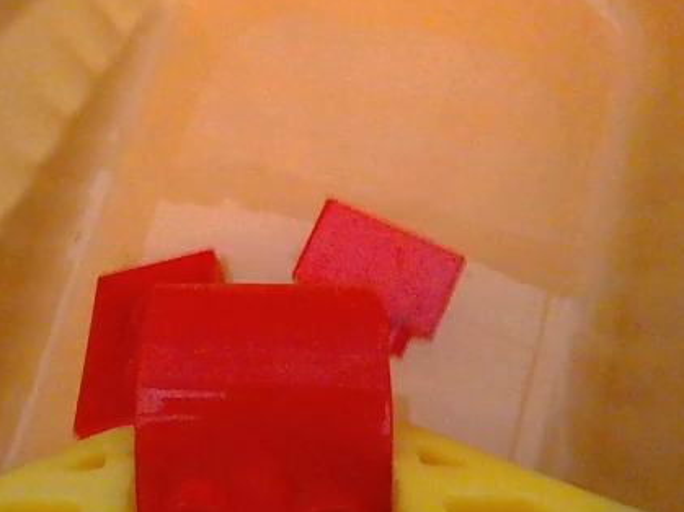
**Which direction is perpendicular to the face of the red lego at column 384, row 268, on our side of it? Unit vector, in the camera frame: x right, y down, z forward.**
(0.03, -0.15, -0.99)

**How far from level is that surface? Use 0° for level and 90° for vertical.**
2°

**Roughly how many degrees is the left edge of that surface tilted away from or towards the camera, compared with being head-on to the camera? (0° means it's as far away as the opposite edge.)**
towards the camera by 6°

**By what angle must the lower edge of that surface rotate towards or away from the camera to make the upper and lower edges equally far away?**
turn it away from the camera by 8°

